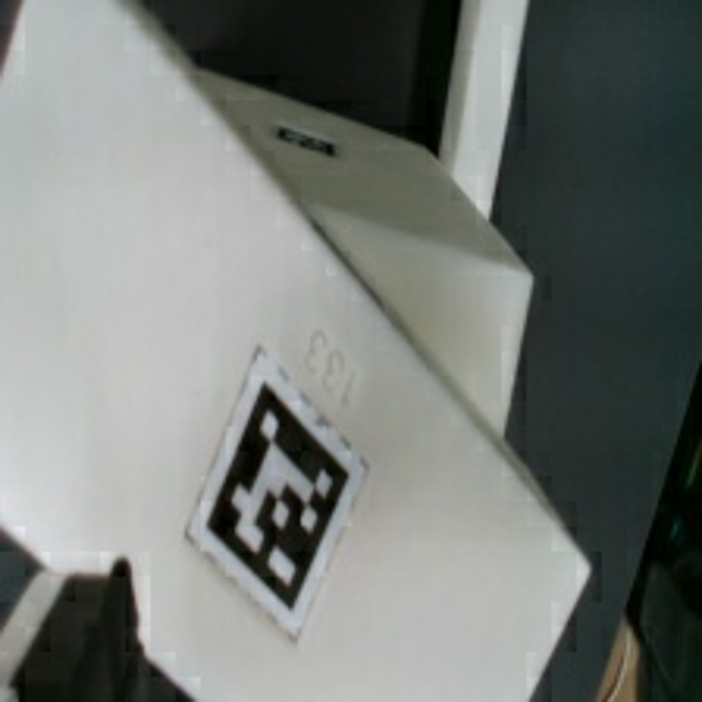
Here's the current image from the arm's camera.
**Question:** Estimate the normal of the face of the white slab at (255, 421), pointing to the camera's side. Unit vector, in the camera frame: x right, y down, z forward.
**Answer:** [0.10, 0.29, -0.95]

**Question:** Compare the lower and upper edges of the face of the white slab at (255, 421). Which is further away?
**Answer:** The lower edge

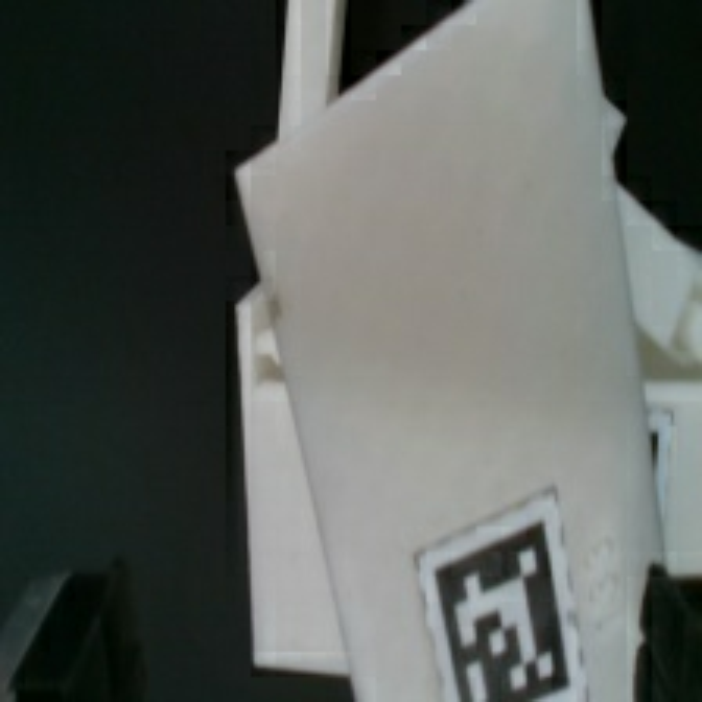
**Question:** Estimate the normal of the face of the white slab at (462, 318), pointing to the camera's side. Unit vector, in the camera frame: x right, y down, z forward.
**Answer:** [-0.10, 0.30, -0.95]

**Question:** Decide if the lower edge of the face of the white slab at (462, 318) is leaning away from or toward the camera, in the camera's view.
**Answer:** Away from the camera

